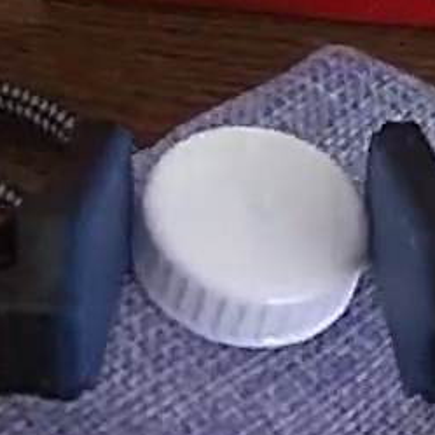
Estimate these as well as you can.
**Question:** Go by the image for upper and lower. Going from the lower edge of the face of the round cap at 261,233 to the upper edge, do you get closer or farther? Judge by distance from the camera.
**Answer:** farther

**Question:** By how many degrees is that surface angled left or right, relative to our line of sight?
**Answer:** right by 9 deg

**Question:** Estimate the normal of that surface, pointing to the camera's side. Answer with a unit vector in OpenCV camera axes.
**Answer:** (0.10, -0.56, -0.82)

